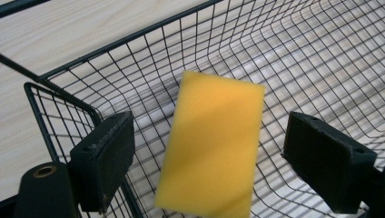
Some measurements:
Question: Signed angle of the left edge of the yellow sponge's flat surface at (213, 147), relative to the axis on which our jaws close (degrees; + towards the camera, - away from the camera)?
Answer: 1

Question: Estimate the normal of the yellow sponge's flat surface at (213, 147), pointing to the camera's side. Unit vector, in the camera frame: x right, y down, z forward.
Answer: (0.02, -0.25, -0.97)

